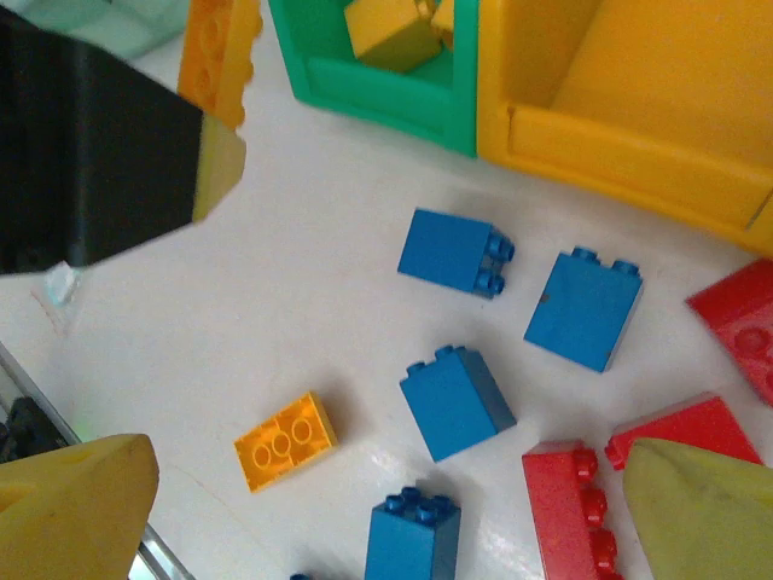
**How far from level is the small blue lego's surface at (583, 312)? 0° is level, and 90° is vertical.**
1°

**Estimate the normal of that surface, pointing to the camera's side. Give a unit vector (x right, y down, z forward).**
x=-0.48, y=-0.12, z=-0.87

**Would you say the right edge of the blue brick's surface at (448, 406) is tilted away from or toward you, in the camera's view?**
Toward me

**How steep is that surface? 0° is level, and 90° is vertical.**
0°

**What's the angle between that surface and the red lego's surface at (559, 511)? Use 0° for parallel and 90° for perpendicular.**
0°

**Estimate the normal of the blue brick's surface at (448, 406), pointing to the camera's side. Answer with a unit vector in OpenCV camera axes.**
x=-0.49, y=-0.12, z=-0.86

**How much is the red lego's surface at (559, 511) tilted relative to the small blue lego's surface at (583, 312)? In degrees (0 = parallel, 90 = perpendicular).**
1°

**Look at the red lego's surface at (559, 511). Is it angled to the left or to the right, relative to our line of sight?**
To the left

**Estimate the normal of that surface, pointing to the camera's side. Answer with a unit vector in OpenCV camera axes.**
x=-0.49, y=-0.12, z=-0.87

